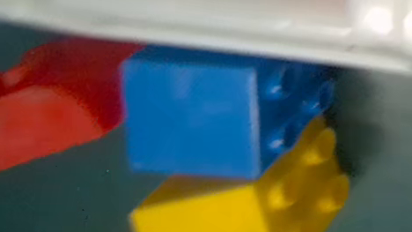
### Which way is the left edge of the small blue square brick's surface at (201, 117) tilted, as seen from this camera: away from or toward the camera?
Away from the camera

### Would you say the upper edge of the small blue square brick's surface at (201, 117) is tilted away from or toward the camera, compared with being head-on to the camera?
Toward the camera

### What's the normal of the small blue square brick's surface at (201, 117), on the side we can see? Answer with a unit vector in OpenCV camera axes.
x=-0.57, y=0.50, z=-0.65

